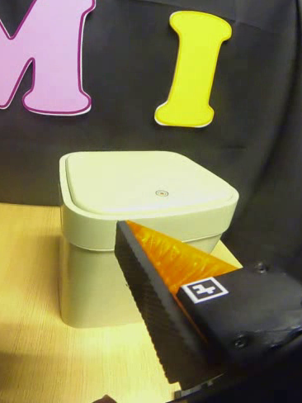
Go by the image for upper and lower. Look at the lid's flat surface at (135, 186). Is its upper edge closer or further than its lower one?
further
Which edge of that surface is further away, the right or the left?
right
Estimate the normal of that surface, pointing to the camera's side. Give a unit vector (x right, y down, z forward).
(0.14, -0.86, -0.49)
